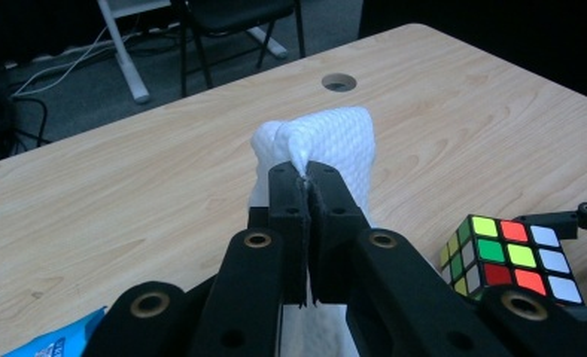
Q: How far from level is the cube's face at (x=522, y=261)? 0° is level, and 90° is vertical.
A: 3 degrees
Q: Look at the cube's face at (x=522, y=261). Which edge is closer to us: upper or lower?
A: The lower edge
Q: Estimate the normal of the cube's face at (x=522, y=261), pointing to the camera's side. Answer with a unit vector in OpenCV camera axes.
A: x=0.06, y=-0.66, z=-0.75
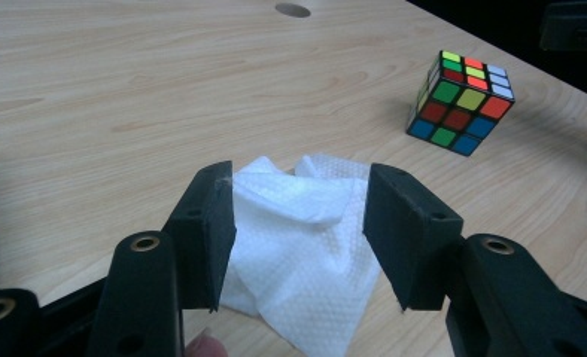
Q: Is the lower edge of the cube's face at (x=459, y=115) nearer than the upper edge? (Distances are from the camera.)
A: No
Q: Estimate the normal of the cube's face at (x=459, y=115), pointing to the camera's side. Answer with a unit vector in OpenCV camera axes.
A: x=-0.33, y=0.62, z=-0.71
